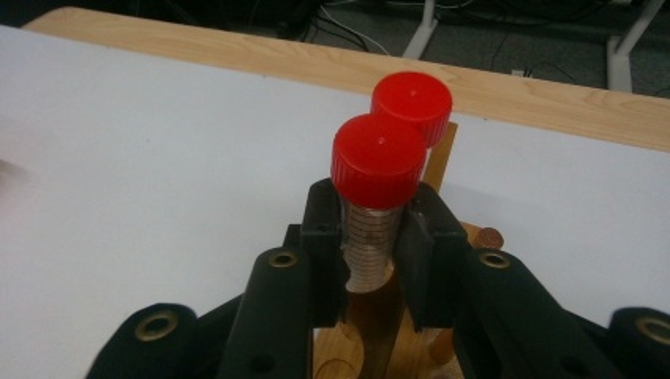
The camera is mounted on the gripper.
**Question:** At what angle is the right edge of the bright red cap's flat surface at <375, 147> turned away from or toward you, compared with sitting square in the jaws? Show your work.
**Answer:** Normal (right, down, forward): [-0.01, -0.54, -0.84]
Line between the fingertips: [1.00, 0.01, 0.01]
Result: 1° toward

